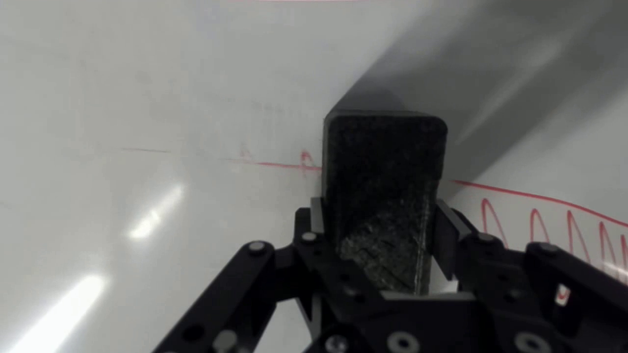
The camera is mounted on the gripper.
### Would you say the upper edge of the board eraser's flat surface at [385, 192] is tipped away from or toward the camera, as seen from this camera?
toward the camera

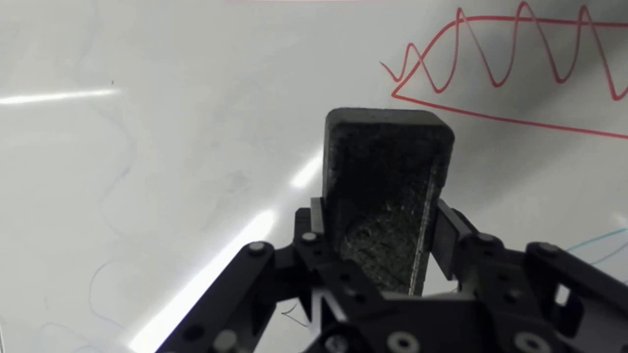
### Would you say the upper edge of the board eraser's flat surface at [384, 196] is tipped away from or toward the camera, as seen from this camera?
toward the camera

